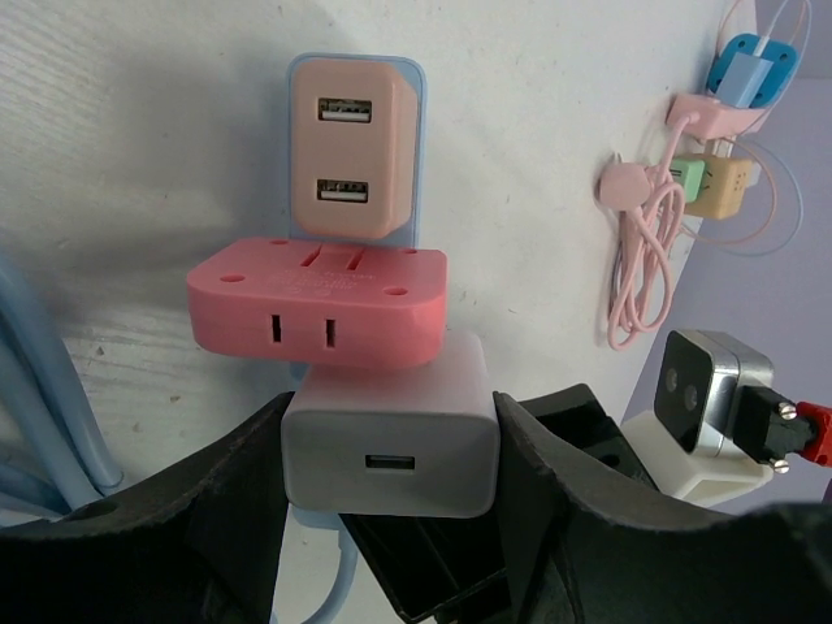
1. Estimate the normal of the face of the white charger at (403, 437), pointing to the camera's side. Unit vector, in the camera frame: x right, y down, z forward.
(-0.05, 0.33, -0.94)
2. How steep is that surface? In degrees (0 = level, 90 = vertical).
50 deg
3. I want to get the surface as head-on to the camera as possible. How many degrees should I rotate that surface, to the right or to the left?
turn it to the right by 5 deg
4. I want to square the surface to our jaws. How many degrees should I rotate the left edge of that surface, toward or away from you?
turn it toward me by 3 deg
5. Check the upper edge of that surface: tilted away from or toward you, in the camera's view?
toward me
